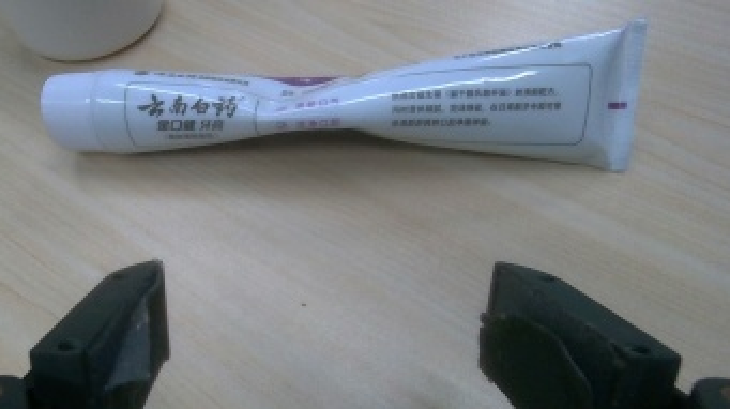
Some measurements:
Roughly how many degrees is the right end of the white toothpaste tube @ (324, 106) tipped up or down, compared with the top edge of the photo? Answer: Up by 2 degrees.
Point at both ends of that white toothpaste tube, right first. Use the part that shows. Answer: (641, 95) and (43, 118)
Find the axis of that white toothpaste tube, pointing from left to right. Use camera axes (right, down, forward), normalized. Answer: x=1.00, y=-0.01, z=0.10
